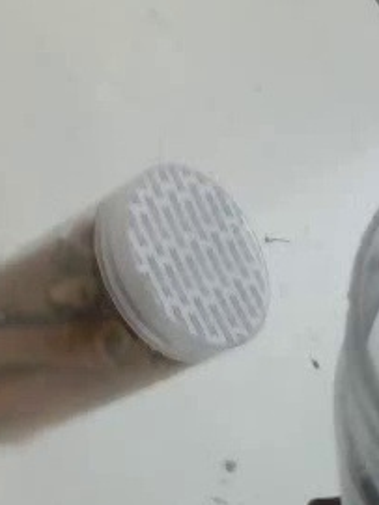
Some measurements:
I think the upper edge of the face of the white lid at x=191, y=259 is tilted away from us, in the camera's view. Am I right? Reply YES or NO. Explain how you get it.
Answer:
Normal (right, down, forward): [0.69, -0.36, -0.63]
Result: YES
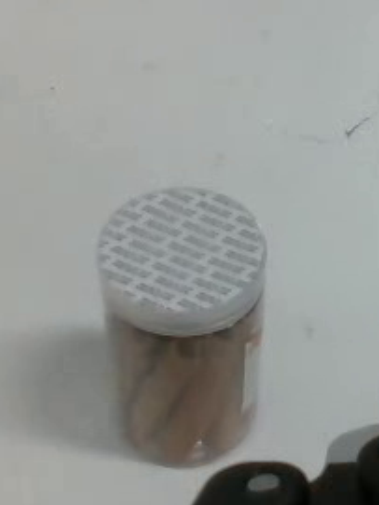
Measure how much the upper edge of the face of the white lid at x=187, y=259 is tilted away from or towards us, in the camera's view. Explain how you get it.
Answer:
Normal (right, down, forward): [-0.02, -0.61, -0.79]
Result: 37 deg away
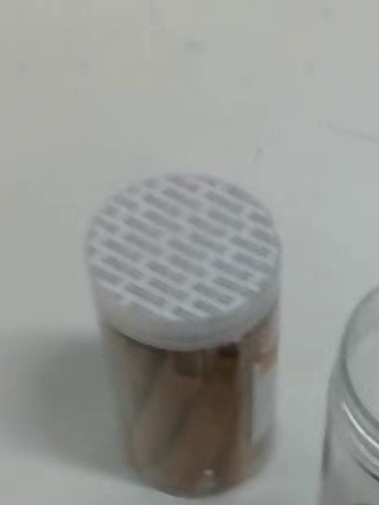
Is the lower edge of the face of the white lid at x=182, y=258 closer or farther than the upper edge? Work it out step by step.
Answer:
Normal (right, down, forward): [-0.03, -0.63, -0.77]
Result: Closer
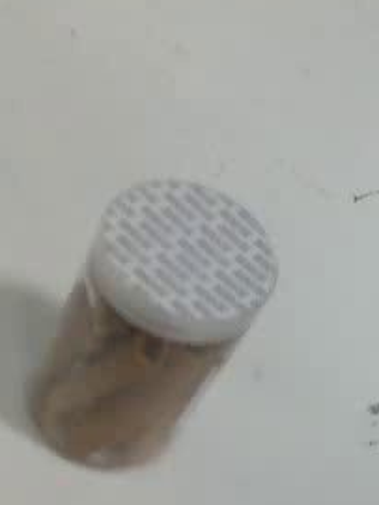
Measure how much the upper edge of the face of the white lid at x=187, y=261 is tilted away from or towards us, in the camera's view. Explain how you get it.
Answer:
Normal (right, down, forward): [0.30, -0.57, -0.76]
Result: 36 deg away
